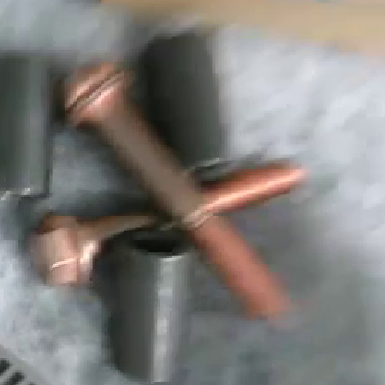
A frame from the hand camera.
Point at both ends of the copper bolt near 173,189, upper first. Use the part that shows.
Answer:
76,73 and 279,314
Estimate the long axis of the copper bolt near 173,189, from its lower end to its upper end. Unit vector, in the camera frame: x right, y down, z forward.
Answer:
[-0.62, -0.78, 0.06]
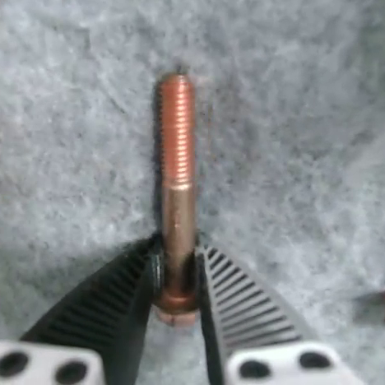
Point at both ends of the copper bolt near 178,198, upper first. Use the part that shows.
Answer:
176,74 and 180,324
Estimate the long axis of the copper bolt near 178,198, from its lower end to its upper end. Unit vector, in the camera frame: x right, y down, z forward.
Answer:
[0.00, -0.92, -0.39]
